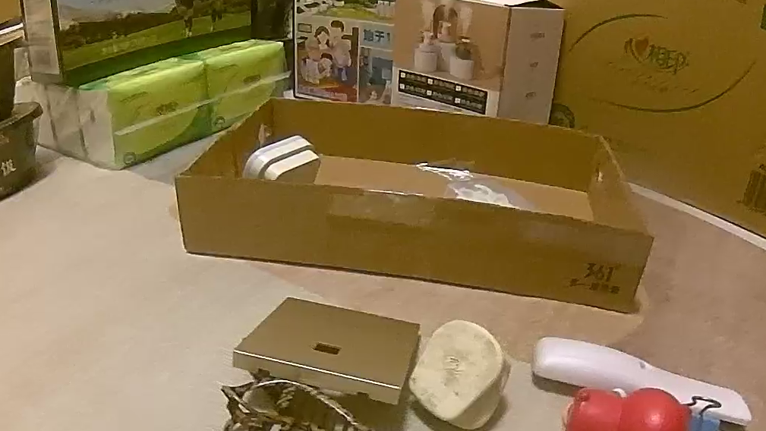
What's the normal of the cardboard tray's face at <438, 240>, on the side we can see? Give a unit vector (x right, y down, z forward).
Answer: x=-0.15, y=0.46, z=-0.87
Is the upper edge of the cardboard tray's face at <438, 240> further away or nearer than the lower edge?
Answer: Nearer.
